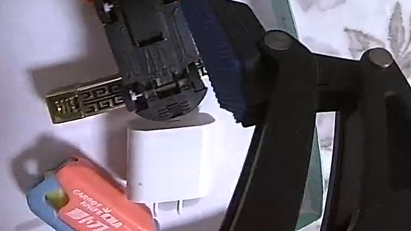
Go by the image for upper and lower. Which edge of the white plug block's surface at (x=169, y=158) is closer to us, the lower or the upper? upper
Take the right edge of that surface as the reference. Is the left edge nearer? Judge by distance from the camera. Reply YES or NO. YES
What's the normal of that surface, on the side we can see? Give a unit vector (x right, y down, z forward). x=0.25, y=0.25, z=-0.94
